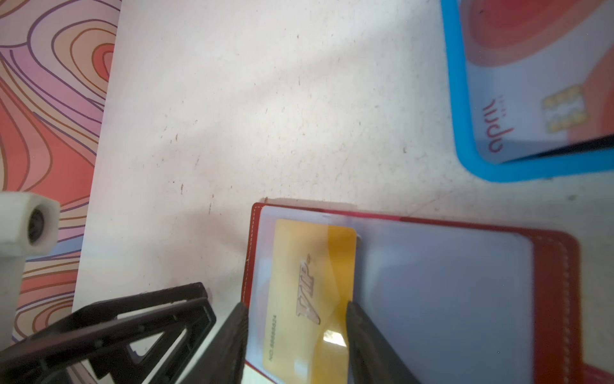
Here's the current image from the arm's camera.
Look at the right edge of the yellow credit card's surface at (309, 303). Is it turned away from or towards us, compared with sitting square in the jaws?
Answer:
towards
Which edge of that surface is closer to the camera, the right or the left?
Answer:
right
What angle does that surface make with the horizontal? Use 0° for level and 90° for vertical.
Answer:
1 degree
